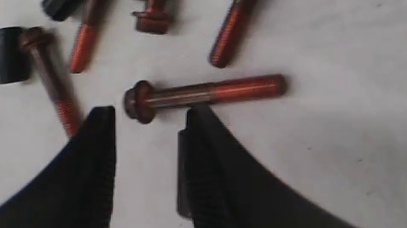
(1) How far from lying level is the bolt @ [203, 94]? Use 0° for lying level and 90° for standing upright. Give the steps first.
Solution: Ends: left [123, 104]; right [288, 84]
Axis, right to left (right, down, forward): [-0.87, 0.09, 0.48]
Up: [-0.48, 0.13, -0.87]
Result: 1 deg
